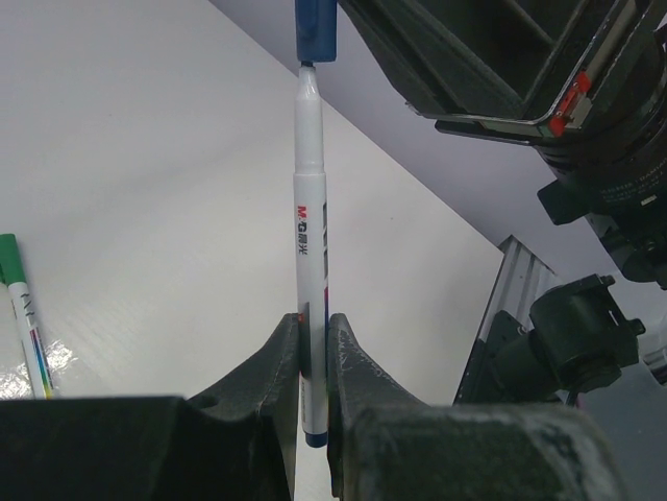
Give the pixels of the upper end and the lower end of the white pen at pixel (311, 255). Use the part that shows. (307, 64) and (316, 447)
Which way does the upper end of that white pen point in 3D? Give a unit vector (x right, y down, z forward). (-0.01, -0.97, -0.25)
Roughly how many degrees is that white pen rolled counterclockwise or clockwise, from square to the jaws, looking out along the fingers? counterclockwise by 1°
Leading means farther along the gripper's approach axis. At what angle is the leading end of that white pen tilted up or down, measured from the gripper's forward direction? up by 57°
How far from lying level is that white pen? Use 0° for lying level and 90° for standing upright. 47°
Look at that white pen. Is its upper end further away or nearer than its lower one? nearer
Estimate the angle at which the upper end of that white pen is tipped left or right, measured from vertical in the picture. left by 1°
